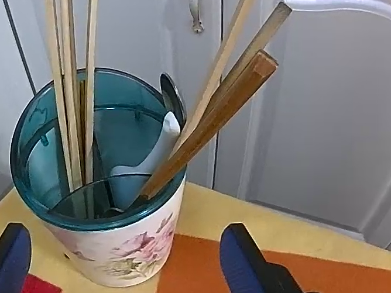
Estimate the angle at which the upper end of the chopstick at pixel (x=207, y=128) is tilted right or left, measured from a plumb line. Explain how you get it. Ends: upper (x=270, y=56); lower (x=141, y=199)
Axis, lower to upper (right, down, forward): (0.53, -0.56, -0.64)
Up: (0.01, -0.71, -0.70)
Result: right by 31°
